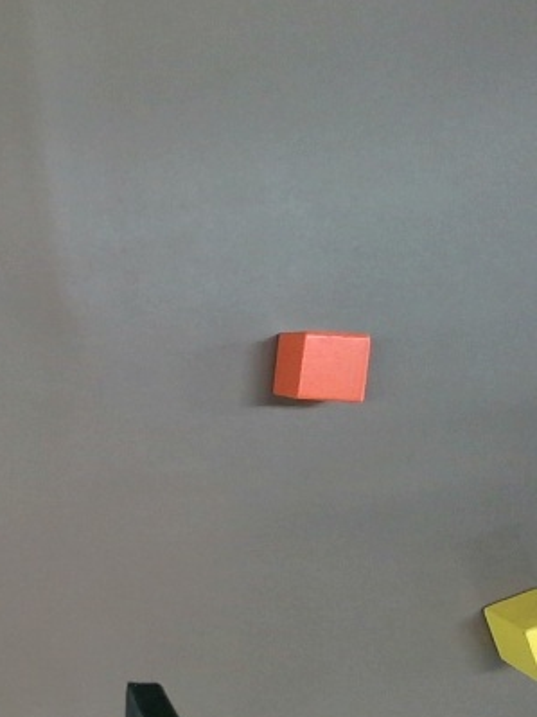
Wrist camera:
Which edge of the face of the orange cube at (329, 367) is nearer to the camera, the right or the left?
left
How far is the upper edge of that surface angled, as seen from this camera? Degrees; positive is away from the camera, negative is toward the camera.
-2
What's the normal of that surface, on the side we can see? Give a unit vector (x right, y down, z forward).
(0.36, 0.01, -0.93)
